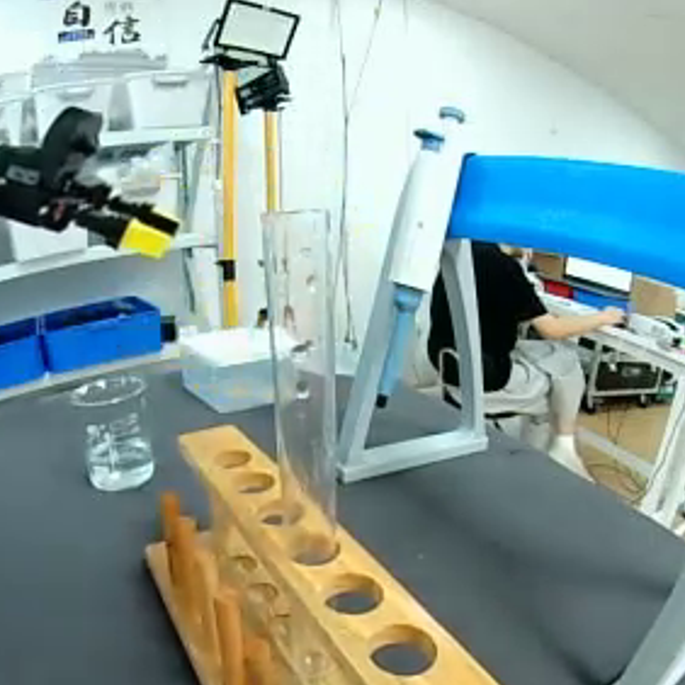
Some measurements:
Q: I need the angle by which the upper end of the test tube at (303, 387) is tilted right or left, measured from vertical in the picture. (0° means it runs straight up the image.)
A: Left by 4 degrees.
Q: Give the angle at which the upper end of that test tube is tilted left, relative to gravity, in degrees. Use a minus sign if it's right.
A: 3
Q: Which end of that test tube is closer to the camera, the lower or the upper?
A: The upper end.
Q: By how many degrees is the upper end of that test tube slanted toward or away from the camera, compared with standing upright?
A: Toward the camera by 1 degree.
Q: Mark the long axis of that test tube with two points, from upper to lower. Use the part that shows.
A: (290, 212) and (313, 564)
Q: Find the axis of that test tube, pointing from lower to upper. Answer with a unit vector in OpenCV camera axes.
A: x=-0.02, y=-0.97, z=-0.26
